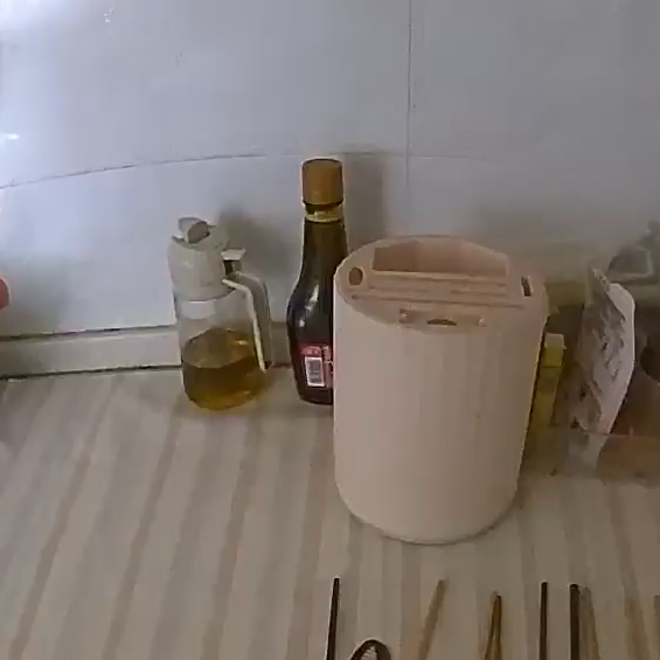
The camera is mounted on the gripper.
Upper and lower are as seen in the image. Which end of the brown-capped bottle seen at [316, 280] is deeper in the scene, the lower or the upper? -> lower
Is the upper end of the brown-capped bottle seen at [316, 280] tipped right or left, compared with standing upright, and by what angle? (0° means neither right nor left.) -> right by 7 degrees
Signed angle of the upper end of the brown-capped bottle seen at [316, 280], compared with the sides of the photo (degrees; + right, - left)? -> 5
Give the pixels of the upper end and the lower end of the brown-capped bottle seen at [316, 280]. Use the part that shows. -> [328, 158] and [306, 403]
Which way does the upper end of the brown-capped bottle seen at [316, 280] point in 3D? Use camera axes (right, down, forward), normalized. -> [0.08, -0.90, -0.43]
